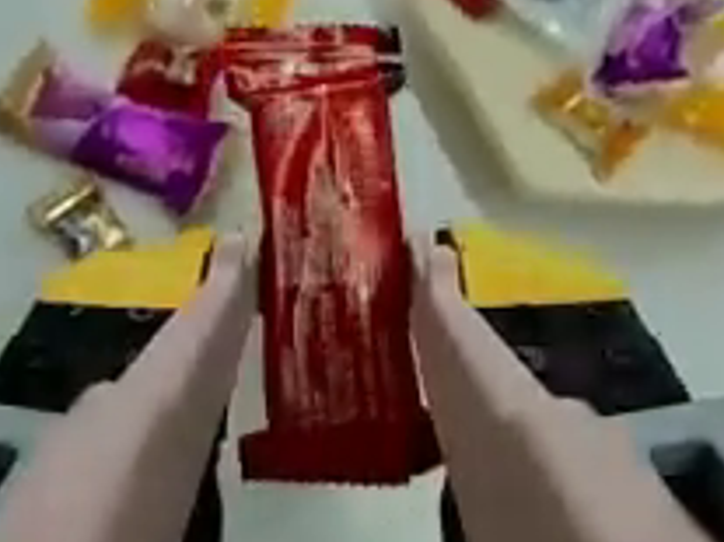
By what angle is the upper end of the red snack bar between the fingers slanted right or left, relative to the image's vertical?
3 degrees left.

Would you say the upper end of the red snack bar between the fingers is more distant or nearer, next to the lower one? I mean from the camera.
More distant.

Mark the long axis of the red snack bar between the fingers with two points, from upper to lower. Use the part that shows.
column 322, row 44 and column 344, row 487

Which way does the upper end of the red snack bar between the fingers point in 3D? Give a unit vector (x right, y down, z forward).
[-0.06, -0.97, 0.25]

